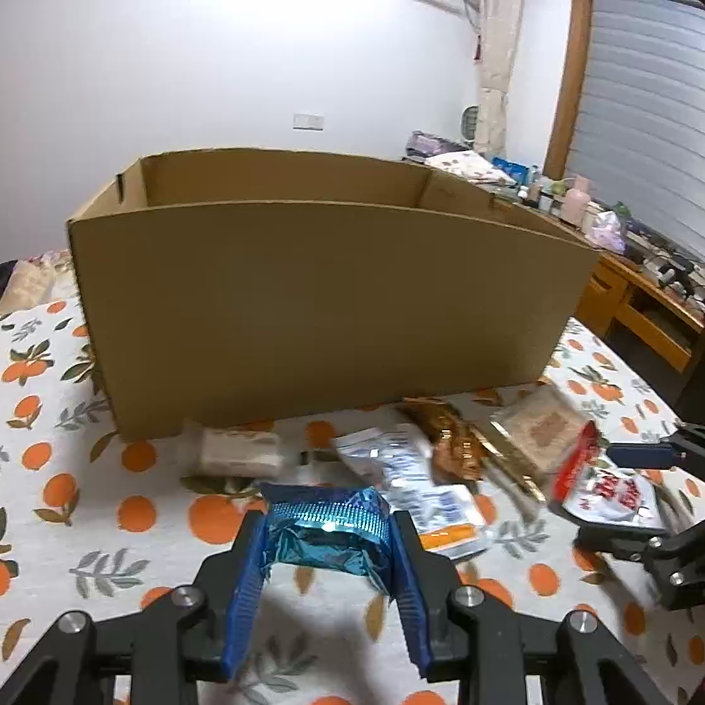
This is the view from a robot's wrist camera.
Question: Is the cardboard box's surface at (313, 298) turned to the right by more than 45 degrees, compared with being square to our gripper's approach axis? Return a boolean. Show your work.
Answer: Normal (right, down, forward): [0.36, 0.60, -0.72]
Fingers: [-0.06, -0.09, 0.99]
Result: False

